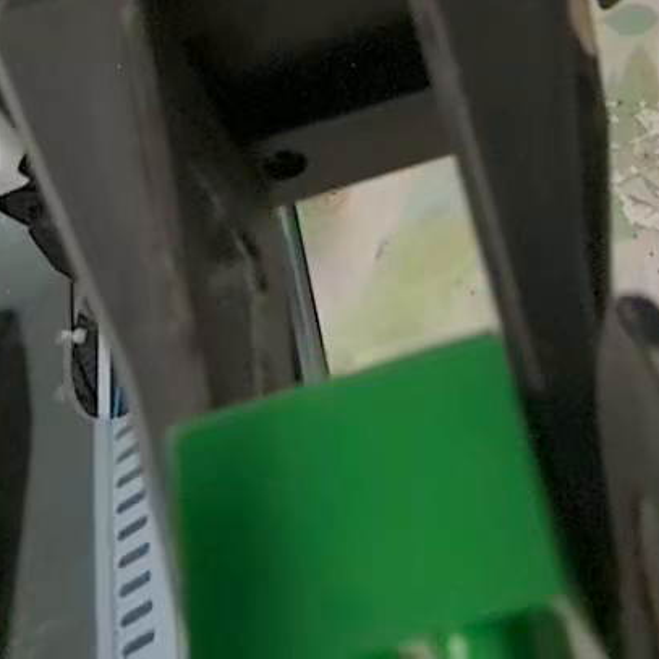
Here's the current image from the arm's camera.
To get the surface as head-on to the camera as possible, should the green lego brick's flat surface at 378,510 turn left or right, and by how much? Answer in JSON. {"turn": "right", "degrees": 7}
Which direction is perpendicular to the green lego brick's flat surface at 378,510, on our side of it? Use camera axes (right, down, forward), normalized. (-0.16, -0.21, -0.96)
